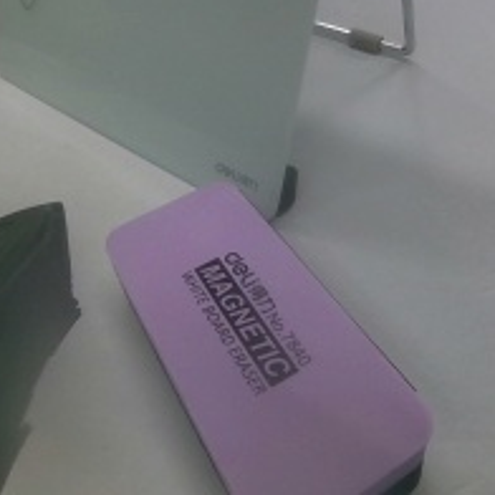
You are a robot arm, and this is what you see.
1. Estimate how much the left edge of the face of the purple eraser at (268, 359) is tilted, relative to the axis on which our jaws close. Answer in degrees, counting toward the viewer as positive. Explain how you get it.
Normal (right, down, forward): [-0.11, -0.64, -0.76]
Line between the fingertips: [1.00, 0.01, 0.00]
Result: -6
